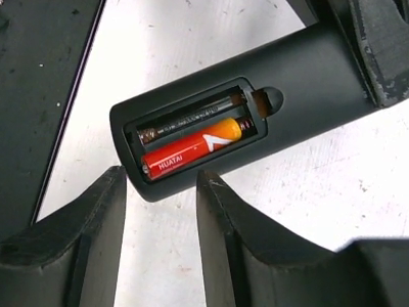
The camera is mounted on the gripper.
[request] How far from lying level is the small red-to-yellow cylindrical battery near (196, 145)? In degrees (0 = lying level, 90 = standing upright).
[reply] 5 degrees.
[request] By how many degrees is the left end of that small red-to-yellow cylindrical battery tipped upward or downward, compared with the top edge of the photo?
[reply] Down by 24 degrees.
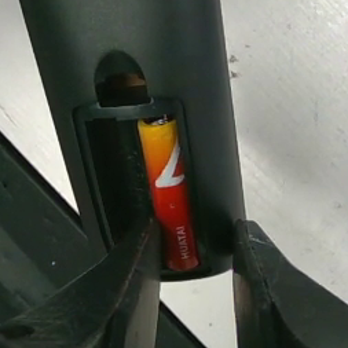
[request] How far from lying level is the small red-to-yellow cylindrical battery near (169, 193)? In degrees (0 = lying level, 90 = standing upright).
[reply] 15 degrees.
